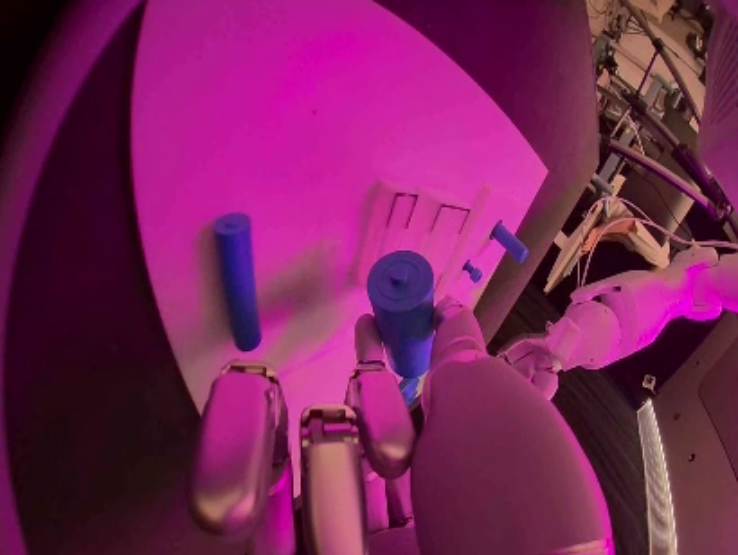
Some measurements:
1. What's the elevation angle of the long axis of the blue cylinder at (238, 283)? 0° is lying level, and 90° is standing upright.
2°.
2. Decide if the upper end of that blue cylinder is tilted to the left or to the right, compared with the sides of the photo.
To the left.
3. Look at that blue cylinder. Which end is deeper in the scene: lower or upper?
The lower end.
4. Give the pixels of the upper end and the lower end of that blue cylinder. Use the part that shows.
(230, 213) and (250, 350)
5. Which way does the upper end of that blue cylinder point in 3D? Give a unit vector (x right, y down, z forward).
x=0.19, y=-0.82, z=-0.54
